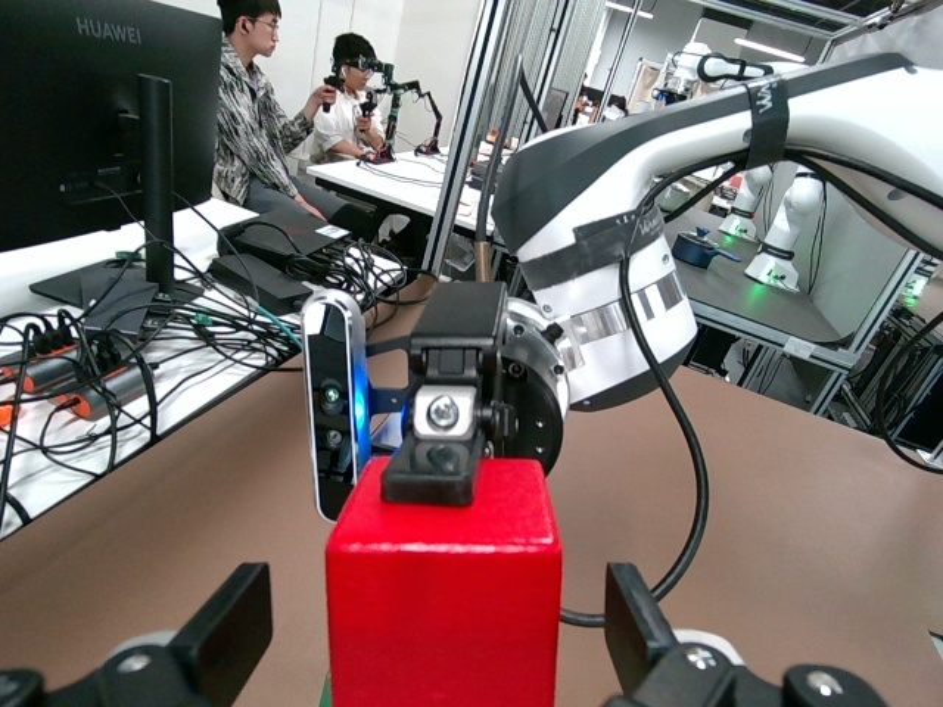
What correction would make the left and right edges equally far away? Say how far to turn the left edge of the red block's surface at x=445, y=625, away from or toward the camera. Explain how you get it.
Normal (right, down, forward): [-0.04, 0.18, -0.98]
Result: Turn it 6 deg toward the camera.
